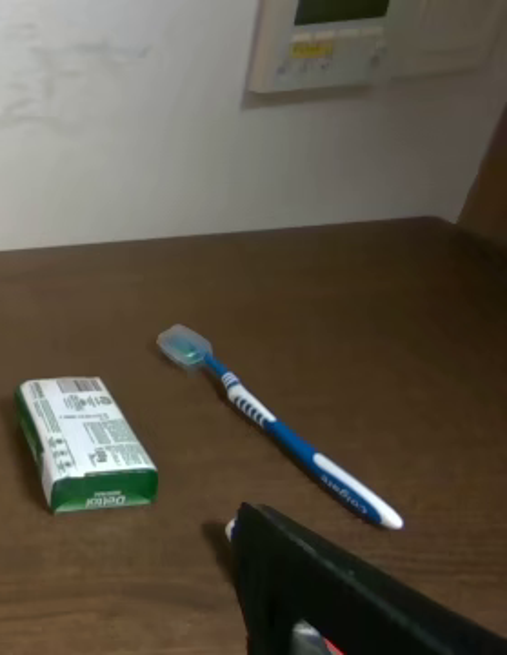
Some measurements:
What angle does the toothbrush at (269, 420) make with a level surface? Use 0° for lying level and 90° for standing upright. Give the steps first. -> Ends: right (393, 533); left (168, 327)
Axis, left to right (right, down, forward): x=0.57, y=0.48, z=-0.66
Up: x=0.18, y=-0.87, z=-0.46
Result: 0 degrees.
